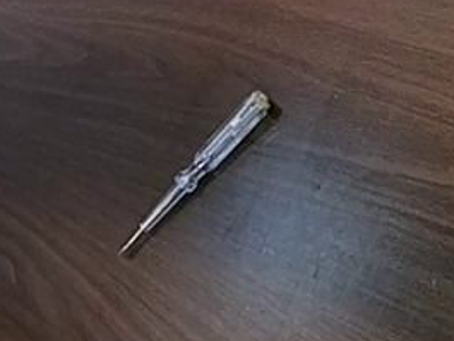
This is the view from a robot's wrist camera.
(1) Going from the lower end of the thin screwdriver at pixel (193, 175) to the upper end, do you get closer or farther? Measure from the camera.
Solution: Closer.
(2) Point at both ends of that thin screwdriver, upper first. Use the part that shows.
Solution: (265, 95) and (120, 253)
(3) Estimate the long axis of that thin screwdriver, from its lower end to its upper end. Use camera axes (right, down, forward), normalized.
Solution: (0.68, -0.72, -0.12)
